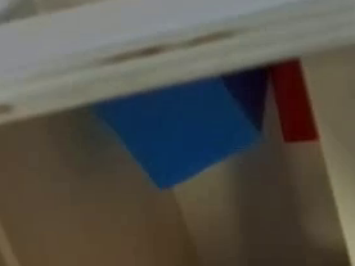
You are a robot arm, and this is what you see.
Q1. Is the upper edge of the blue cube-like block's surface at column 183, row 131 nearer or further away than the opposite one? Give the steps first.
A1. Normal (right, down, forward): (-0.07, 0.44, -0.90)
Result: Nearer.

